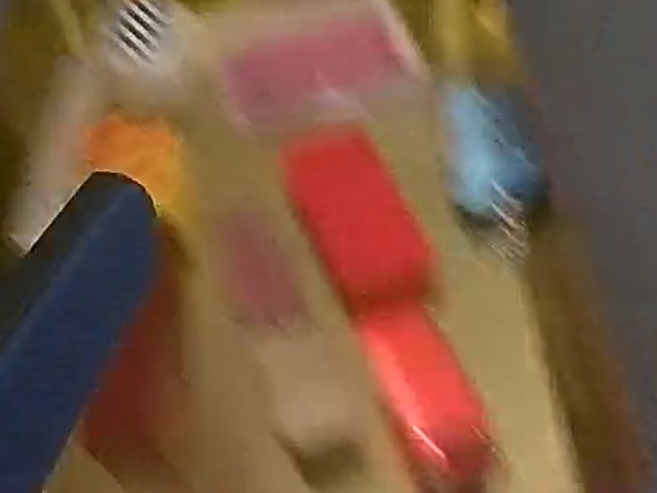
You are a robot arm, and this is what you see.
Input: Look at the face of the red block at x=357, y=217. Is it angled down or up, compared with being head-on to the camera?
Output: Up.
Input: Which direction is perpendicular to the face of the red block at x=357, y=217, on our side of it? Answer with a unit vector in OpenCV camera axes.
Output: x=-0.14, y=-0.52, z=-0.84
